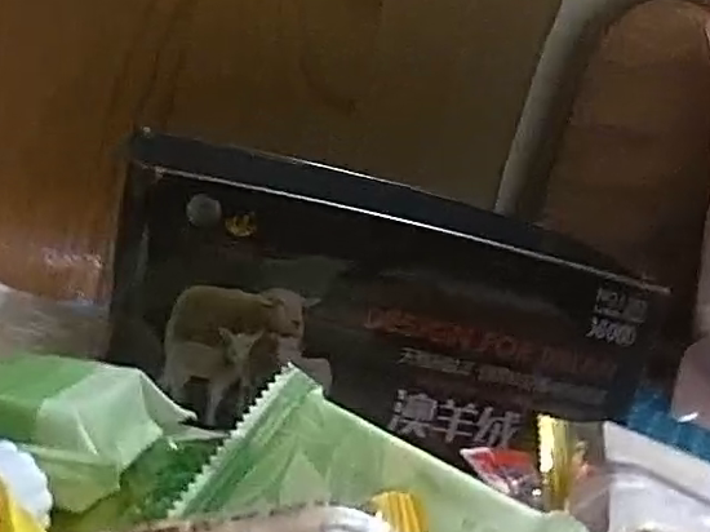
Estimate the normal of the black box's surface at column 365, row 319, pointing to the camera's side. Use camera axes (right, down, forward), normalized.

(0.25, 0.21, -0.94)

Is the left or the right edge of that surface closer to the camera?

The left edge

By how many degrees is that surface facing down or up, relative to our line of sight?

Down by 16°

